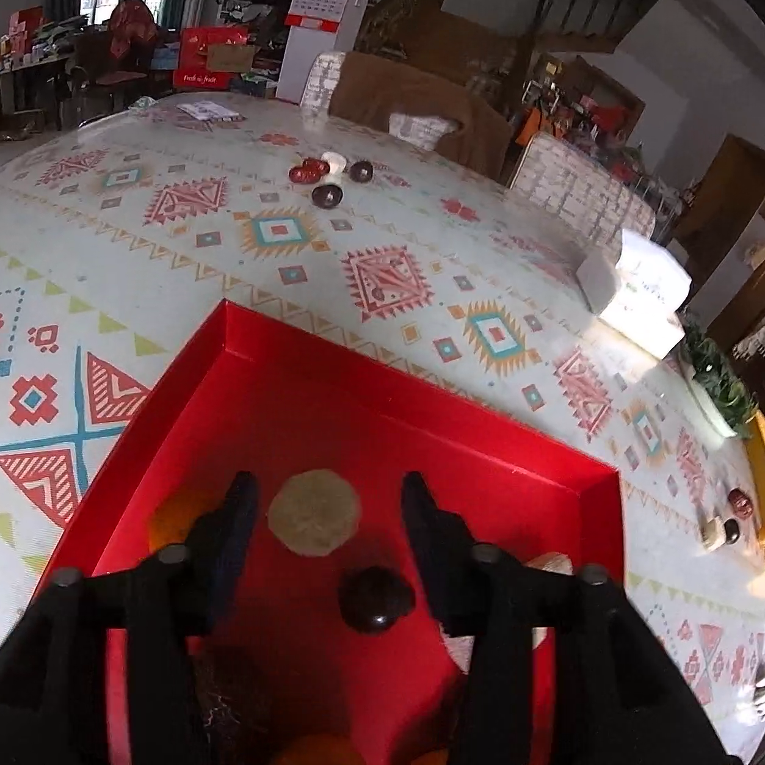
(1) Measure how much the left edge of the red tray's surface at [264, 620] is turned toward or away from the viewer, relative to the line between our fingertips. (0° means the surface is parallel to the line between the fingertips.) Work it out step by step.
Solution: Normal (right, down, forward): [0.34, -0.57, -0.75]
Line between the fingertips: [0.99, 0.01, 0.15]
Result: 13° toward
